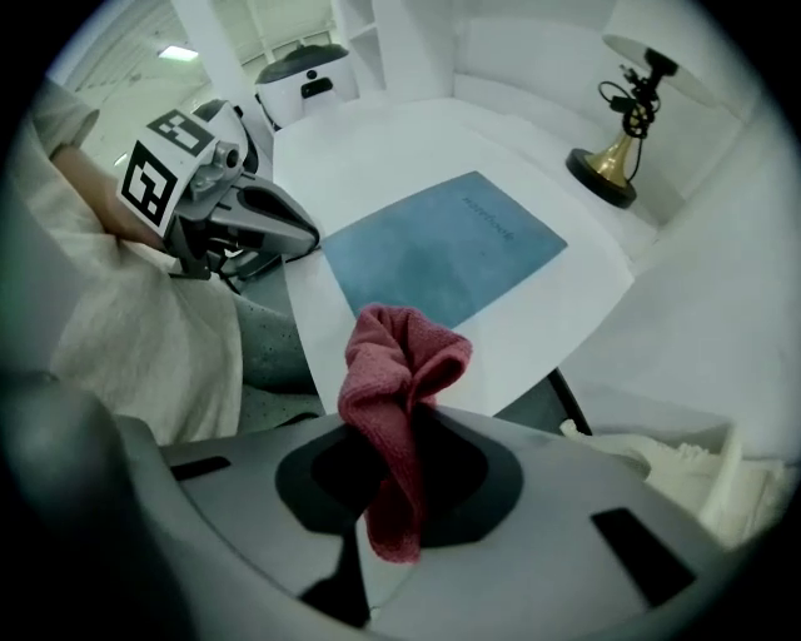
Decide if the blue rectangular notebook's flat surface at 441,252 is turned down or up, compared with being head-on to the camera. Up.
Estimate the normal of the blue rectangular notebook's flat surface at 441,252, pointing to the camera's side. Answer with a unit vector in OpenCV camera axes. [-0.13, -0.31, -0.94]
